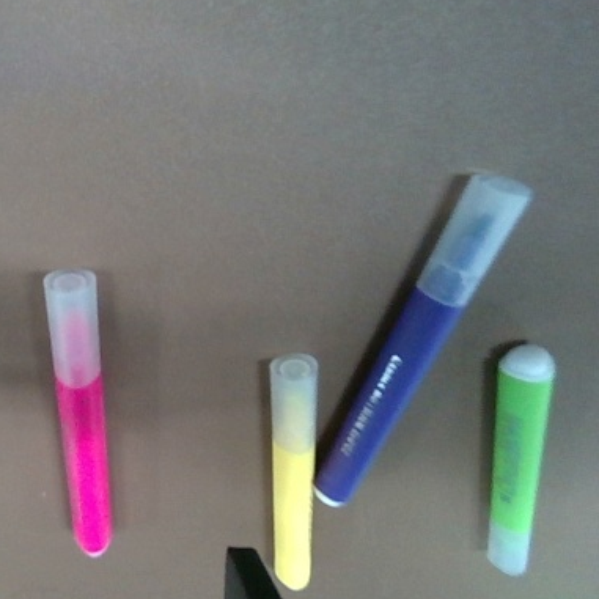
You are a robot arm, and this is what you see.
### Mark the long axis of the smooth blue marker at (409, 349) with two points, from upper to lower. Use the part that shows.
(506, 177) and (323, 501)

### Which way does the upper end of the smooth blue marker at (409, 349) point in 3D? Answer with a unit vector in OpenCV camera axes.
(0.32, -0.85, -0.42)

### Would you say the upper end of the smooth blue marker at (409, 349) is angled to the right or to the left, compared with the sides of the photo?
To the right

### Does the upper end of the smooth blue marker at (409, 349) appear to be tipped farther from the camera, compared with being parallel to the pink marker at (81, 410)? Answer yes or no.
Yes

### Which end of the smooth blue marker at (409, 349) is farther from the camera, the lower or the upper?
The lower end

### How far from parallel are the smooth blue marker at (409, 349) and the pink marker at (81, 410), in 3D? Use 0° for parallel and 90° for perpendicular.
13°

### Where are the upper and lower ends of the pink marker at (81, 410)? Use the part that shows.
(67, 270) and (96, 555)

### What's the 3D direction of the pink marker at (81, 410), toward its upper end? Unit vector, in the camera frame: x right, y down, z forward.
(0.12, -0.85, -0.52)

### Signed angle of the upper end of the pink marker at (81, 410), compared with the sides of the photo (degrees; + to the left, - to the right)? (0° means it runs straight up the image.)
6

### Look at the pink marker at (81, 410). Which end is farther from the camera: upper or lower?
The lower end

